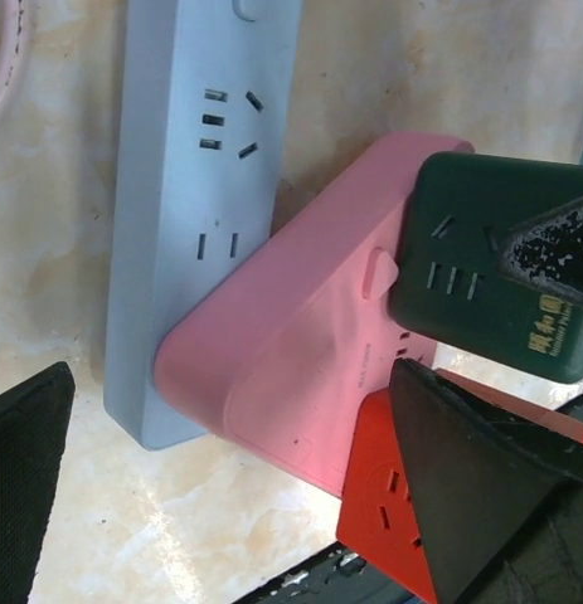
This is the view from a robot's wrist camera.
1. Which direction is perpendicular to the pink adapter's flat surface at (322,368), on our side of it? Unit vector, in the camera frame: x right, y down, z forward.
x=0.71, y=0.25, z=-0.66
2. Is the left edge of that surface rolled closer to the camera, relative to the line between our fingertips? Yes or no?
yes
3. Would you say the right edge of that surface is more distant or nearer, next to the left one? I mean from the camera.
more distant
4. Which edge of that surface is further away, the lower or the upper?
lower
